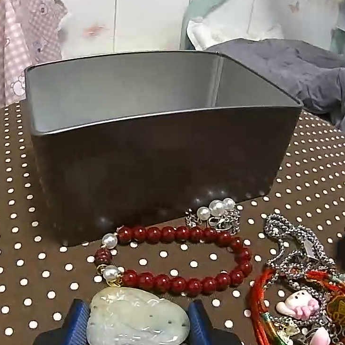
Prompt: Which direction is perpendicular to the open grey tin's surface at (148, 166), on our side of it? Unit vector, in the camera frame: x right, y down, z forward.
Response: x=0.44, y=0.60, z=-0.67

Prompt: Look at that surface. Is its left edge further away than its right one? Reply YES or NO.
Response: NO

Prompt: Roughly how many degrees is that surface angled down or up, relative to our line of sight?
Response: down by 39 deg

